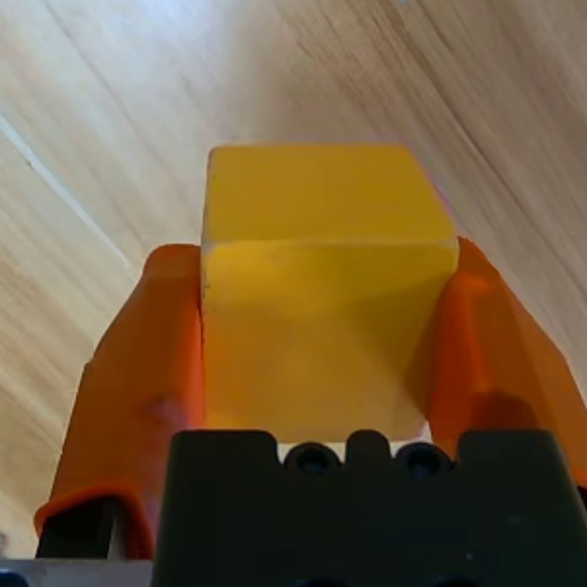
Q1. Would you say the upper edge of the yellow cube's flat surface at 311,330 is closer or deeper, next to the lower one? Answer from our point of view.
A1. Closer.

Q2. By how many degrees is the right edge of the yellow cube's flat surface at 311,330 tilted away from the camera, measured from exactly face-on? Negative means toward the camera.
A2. 6

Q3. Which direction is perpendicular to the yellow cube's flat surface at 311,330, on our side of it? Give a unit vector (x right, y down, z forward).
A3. [0.06, 0.58, -0.82]

